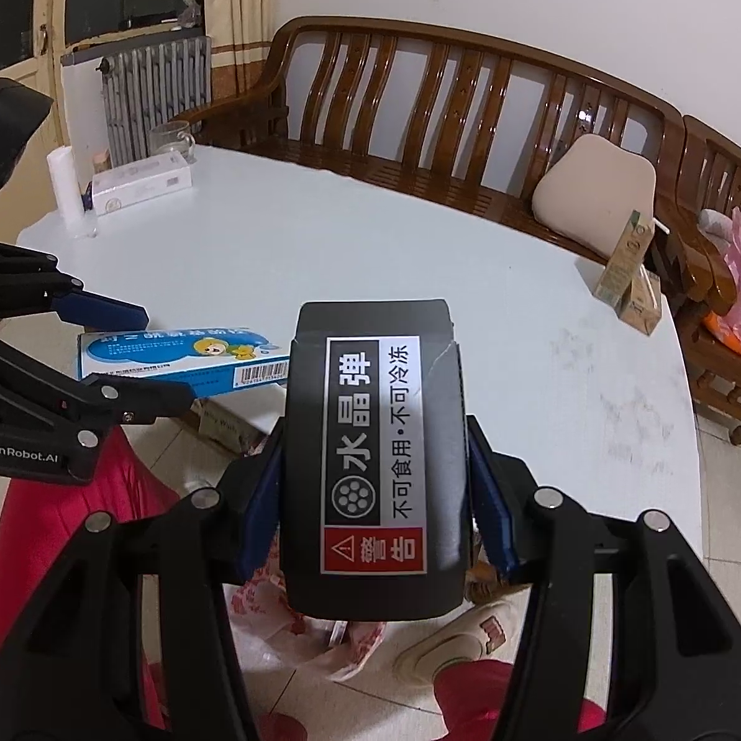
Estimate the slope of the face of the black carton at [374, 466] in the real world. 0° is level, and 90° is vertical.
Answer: 18°
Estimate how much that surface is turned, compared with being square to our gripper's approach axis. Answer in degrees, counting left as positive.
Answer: 1
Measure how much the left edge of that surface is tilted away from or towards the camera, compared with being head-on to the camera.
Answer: away by 1°
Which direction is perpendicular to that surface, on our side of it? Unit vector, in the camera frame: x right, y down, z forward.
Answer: (-0.03, -0.38, -0.92)
